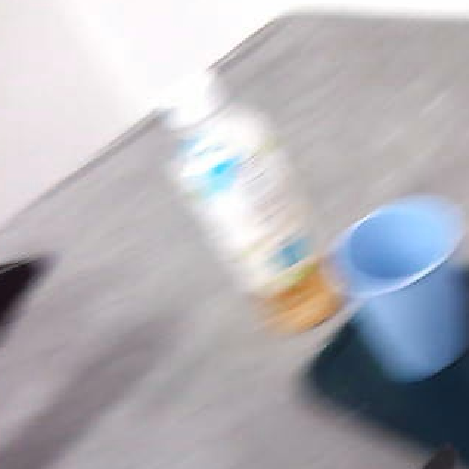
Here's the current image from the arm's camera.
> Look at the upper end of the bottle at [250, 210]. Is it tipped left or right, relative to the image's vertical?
Left
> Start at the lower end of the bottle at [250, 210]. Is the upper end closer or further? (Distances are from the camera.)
Closer
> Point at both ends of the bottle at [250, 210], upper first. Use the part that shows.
[186, 80] and [308, 328]
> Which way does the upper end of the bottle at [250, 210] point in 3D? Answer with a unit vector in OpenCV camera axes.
(-0.36, -0.73, -0.58)
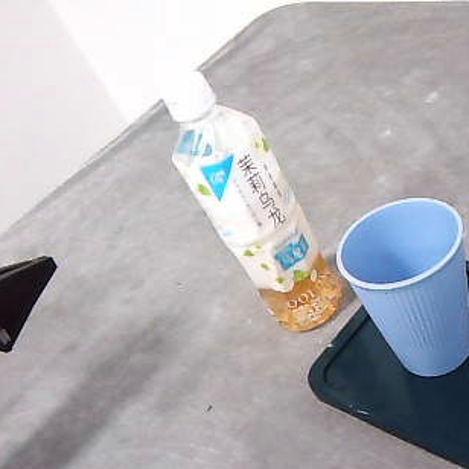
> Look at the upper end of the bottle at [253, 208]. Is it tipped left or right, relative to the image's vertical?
Left
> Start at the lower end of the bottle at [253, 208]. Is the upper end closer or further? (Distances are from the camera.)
Closer
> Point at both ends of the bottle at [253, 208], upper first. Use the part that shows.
[180, 76] and [318, 325]
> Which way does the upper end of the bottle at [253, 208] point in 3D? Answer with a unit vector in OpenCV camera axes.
(-0.41, -0.70, -0.58)
